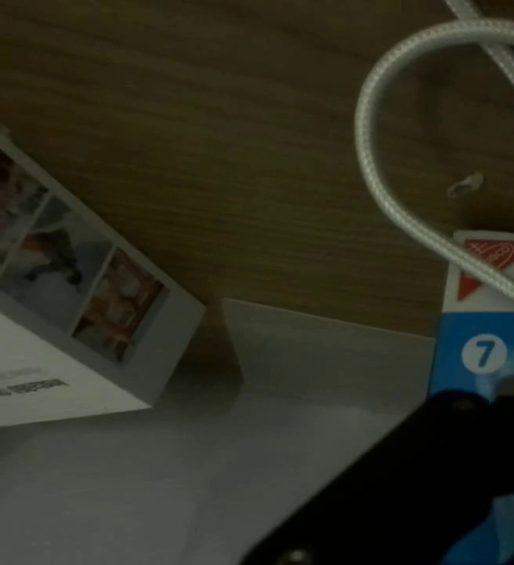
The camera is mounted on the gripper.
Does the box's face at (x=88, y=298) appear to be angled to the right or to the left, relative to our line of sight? to the right
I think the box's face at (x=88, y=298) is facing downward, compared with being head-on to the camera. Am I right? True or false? false
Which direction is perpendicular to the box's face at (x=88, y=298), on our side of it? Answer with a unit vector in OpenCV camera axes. (0.73, -0.14, -0.67)
